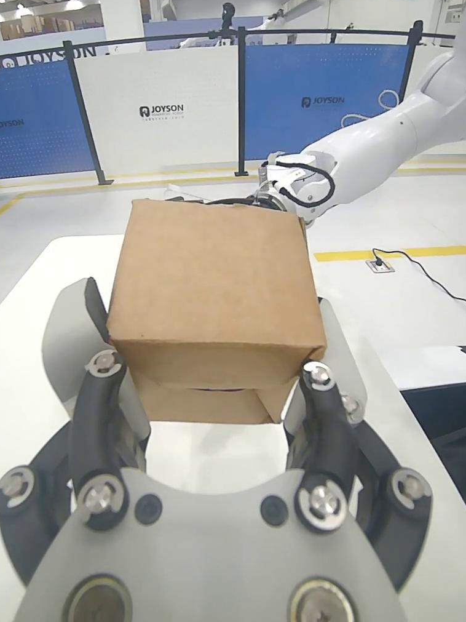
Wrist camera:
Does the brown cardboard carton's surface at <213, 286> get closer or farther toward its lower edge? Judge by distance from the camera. closer
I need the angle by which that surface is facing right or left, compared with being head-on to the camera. 3 degrees right
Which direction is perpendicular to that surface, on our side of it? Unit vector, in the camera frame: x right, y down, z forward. (0.09, -0.55, -0.83)
